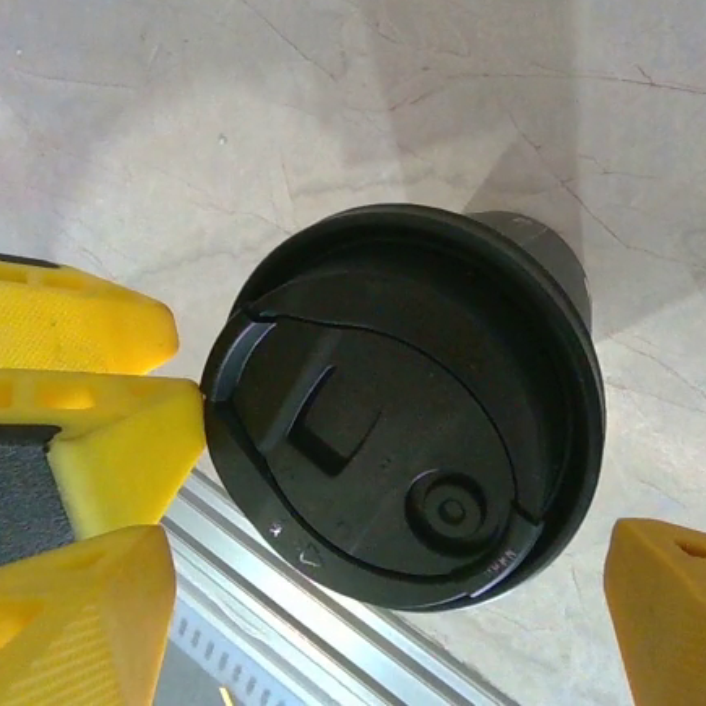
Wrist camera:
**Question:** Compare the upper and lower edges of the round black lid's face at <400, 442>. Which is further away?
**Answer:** Lower.

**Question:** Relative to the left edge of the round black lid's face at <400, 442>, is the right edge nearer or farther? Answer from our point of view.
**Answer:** Nearer.

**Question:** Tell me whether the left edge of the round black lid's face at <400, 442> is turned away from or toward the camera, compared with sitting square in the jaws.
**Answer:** Away.

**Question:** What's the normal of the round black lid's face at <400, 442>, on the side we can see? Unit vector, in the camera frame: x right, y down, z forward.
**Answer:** x=-0.42, y=0.26, z=-0.87

